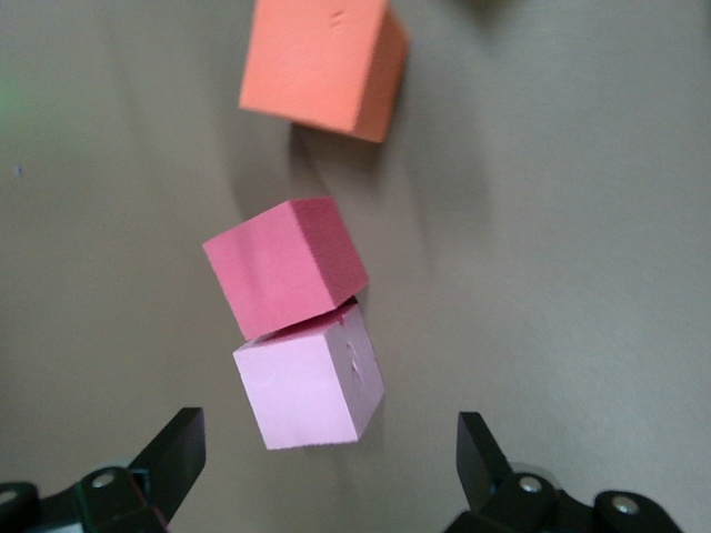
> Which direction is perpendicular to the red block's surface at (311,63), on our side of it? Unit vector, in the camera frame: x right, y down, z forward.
[-0.30, 0.17, -0.94]
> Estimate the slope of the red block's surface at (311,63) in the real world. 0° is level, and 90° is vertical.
0 deg
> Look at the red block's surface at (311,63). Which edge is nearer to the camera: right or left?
The right edge
